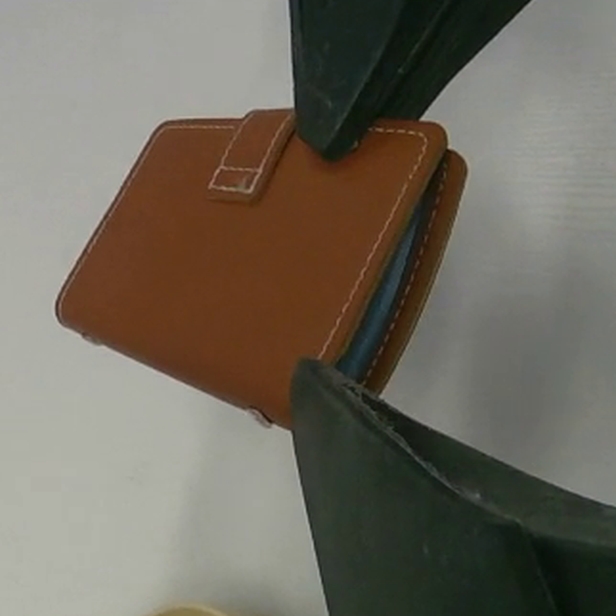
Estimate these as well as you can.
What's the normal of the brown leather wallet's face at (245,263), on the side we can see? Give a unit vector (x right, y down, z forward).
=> (-0.48, -0.41, -0.77)
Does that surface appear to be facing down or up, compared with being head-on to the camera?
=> Up.
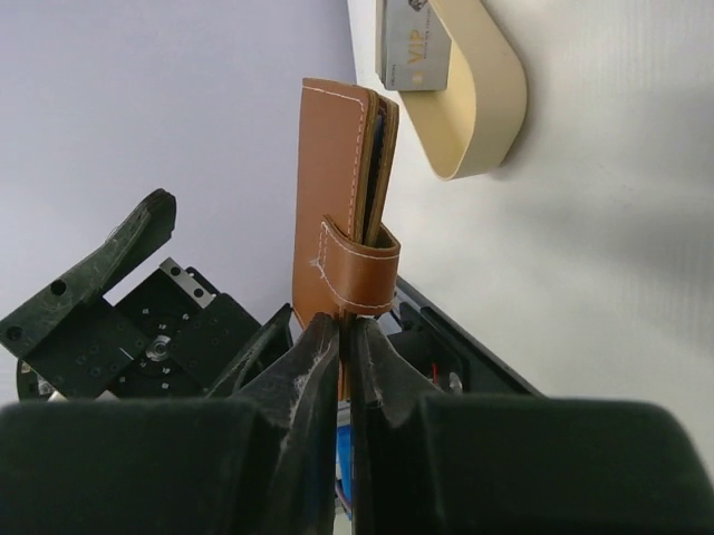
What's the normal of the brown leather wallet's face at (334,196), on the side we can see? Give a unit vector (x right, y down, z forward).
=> (-0.92, 0.04, -0.40)
